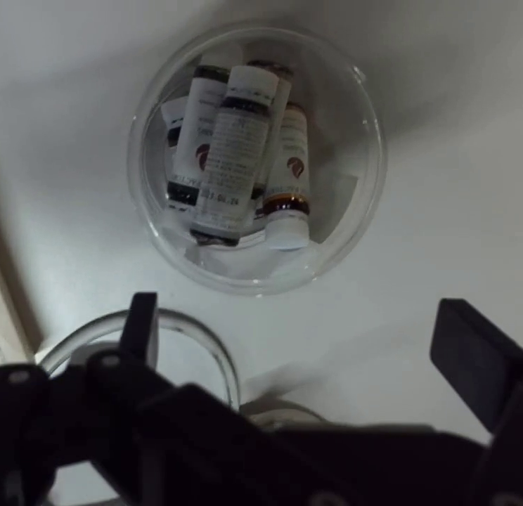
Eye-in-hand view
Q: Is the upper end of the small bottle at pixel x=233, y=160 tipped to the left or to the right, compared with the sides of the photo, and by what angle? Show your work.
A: Ends: upper x=253, y=66; lower x=214, y=247
Result: 12° right
